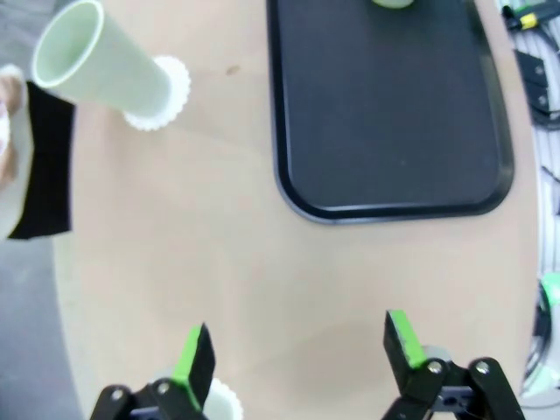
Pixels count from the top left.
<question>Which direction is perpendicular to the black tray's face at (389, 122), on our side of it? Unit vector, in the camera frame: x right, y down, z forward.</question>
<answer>[-0.15, -0.02, -0.99]</answer>
